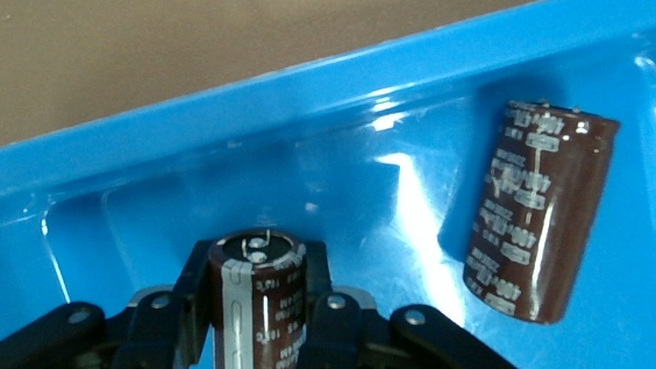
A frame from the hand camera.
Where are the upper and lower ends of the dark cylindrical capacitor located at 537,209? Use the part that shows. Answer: 561,106 and 511,315
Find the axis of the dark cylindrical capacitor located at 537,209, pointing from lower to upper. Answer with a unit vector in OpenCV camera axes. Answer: x=0.17, y=-0.95, z=-0.28
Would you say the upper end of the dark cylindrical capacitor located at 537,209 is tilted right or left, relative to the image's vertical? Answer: right
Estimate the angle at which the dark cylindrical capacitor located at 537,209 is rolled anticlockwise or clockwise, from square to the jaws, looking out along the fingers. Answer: clockwise by 10°
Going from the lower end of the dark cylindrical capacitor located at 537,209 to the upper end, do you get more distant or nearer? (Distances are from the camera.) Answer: nearer
